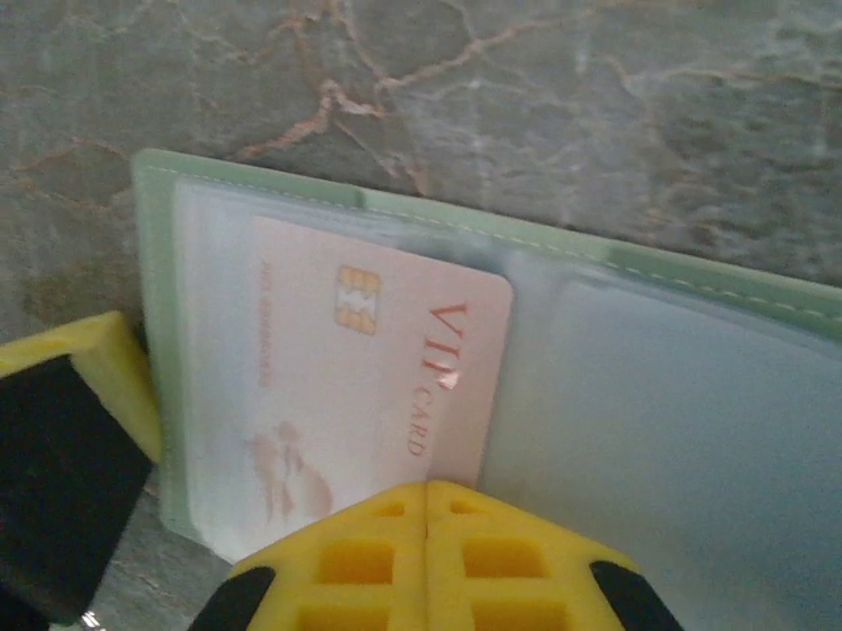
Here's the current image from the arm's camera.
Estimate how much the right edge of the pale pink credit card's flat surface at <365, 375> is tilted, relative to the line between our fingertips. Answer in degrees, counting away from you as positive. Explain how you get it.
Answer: Normal (right, down, forward): x=-0.49, y=0.25, z=-0.83
Line between the fingertips: x=1.00, y=0.00, z=-0.01
Result: -29
